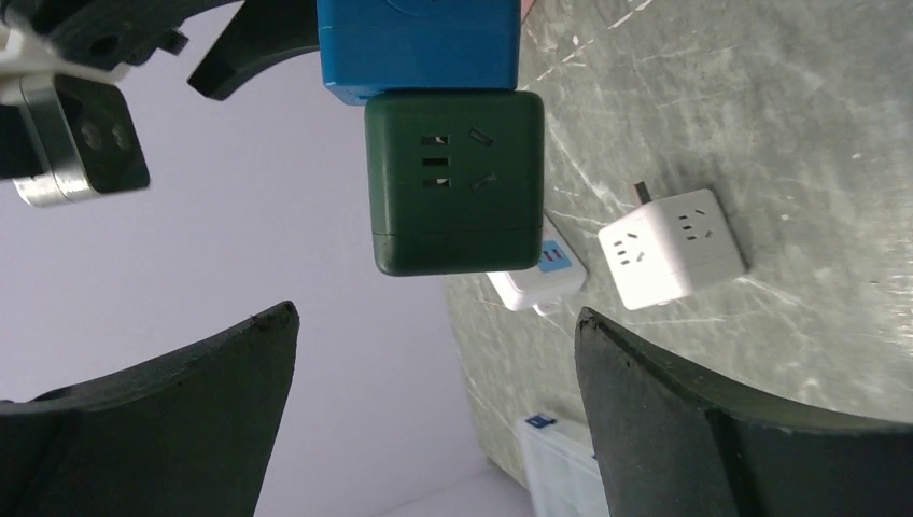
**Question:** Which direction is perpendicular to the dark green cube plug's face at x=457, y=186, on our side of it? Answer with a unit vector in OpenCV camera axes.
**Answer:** [0.12, 0.21, -0.97]

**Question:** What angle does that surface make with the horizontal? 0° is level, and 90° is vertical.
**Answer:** 73°

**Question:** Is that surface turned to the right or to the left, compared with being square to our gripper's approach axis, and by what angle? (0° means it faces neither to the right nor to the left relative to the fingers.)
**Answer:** 9° to the right

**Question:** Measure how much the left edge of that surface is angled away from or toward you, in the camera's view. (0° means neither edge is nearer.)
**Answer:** 7° toward me

